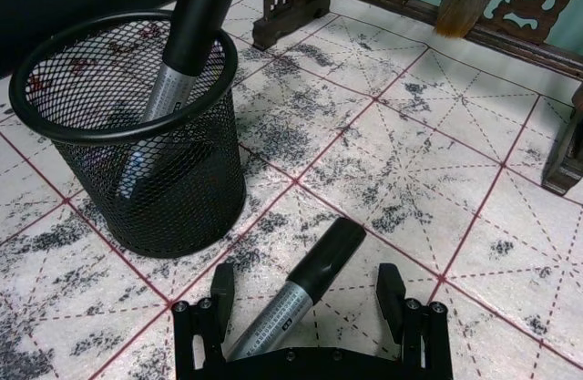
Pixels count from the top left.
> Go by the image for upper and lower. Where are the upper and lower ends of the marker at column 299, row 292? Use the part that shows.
column 355, row 222 and column 237, row 369
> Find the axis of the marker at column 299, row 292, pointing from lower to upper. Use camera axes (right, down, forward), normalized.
(0.64, -0.65, 0.42)
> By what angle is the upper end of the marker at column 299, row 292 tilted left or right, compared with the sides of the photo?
39 degrees right
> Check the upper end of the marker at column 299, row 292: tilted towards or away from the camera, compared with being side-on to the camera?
away from the camera
